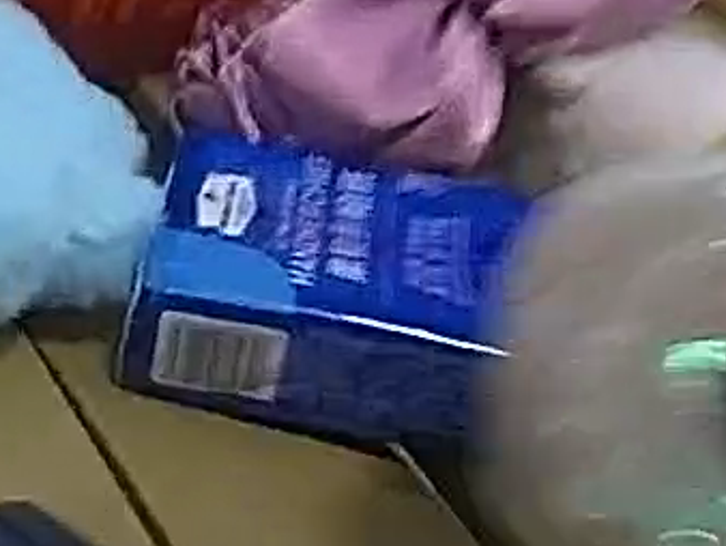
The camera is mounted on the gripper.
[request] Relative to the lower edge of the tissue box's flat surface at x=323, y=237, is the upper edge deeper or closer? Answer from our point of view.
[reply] Deeper.
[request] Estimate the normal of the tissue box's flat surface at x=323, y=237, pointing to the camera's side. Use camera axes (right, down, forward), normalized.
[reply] (0.21, -0.78, -0.59)
